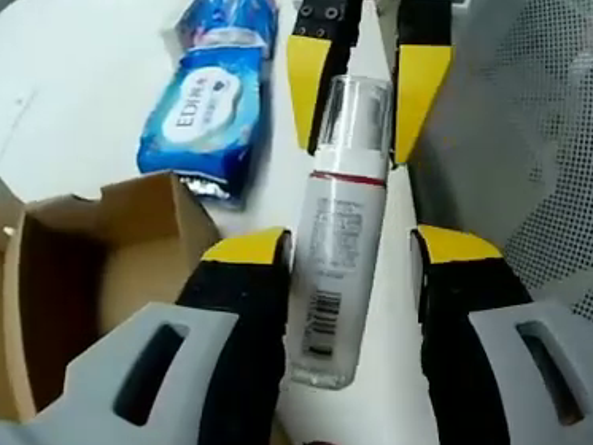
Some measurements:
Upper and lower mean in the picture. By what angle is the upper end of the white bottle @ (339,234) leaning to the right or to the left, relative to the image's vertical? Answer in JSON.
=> {"direction": "right", "degrees": 8}
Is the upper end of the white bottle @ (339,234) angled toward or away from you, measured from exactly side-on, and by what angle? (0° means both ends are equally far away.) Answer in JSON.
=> {"direction": "away", "degrees": 4}
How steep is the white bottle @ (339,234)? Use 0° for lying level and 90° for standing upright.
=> 17 degrees.
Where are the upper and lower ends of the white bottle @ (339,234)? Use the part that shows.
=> (362,76) and (316,388)
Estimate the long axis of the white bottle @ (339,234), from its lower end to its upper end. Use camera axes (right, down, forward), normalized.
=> (0.18, -0.98, 0.07)
